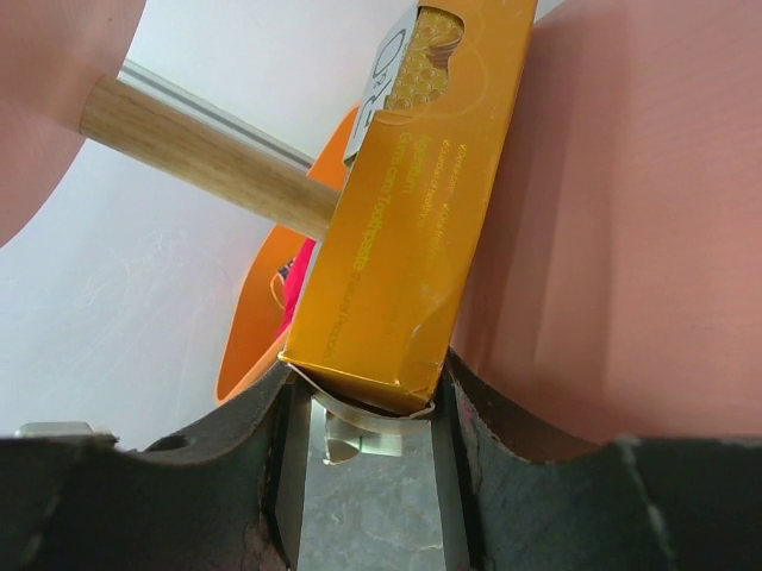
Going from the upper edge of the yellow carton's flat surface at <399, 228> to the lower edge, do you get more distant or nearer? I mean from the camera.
nearer

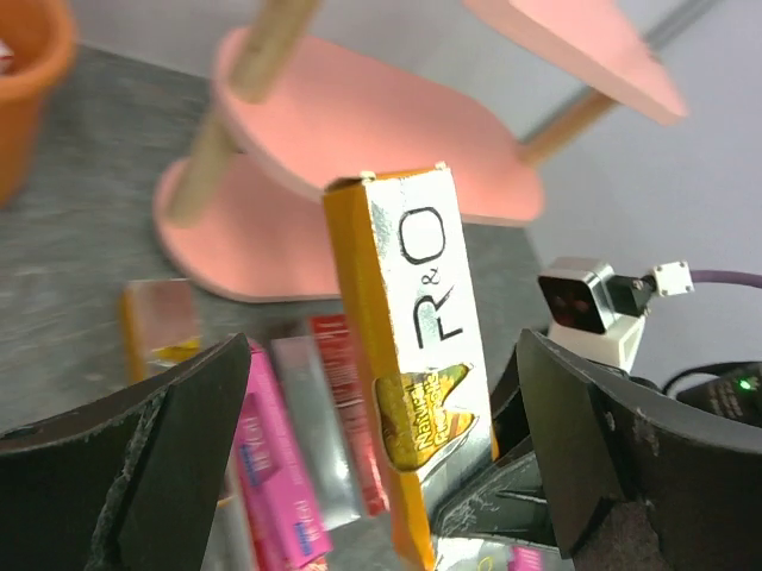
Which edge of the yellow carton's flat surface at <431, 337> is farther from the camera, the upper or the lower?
lower

